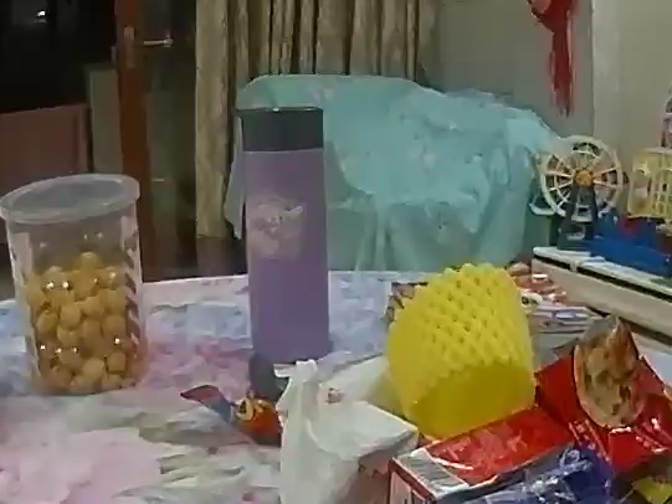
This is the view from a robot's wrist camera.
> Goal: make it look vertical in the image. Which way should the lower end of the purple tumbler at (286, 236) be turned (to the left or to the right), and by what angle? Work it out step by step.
Ends: lower (291, 364); upper (281, 108)
Result: turn it 2° left
